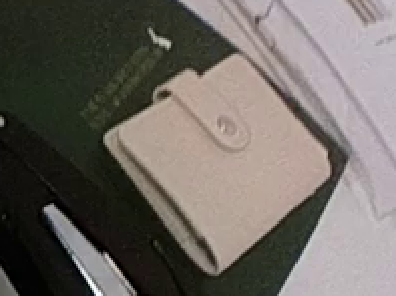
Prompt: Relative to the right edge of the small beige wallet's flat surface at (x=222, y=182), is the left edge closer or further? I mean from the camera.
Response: Closer

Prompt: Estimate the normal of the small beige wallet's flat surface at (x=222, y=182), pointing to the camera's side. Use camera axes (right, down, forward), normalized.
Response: [0.49, -0.49, -0.71]

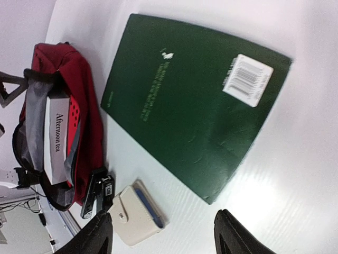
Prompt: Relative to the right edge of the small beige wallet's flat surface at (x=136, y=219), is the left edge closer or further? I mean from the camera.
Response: Further

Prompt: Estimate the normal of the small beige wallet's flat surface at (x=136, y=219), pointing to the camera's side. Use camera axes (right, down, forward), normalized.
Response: [-0.60, 0.05, -0.80]

